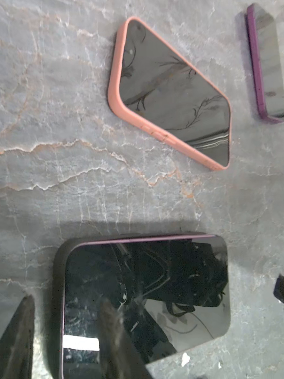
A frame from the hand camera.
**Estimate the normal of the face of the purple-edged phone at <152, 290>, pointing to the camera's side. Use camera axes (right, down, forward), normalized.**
(0.72, -0.03, -0.70)

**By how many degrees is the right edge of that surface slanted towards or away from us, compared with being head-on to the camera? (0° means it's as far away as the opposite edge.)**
Away from us by 49°.

